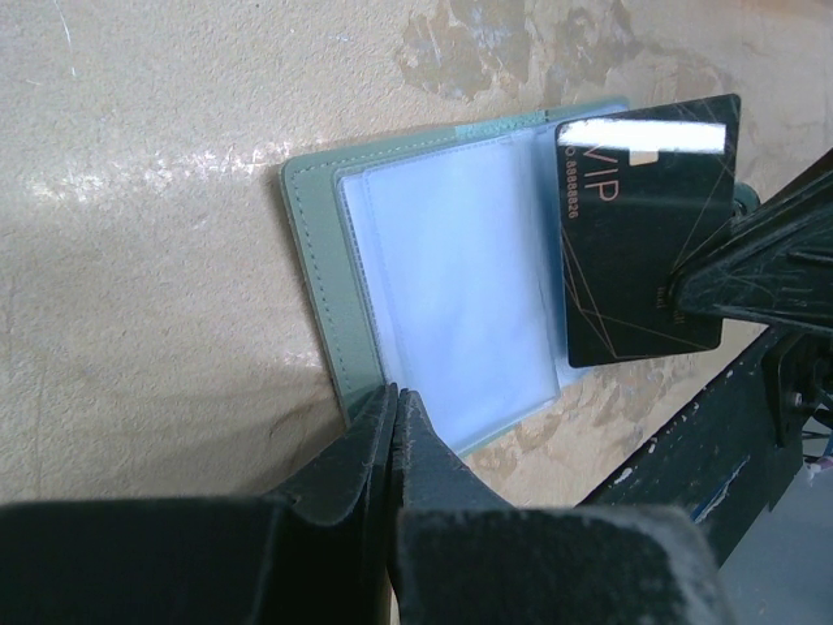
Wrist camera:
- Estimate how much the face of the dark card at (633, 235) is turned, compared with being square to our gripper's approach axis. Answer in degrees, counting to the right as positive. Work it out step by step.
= Normal (right, down, forward): (-0.10, 0.39, -0.92)
Fingers: (0.00, -0.74, 0.67)
Result: -6
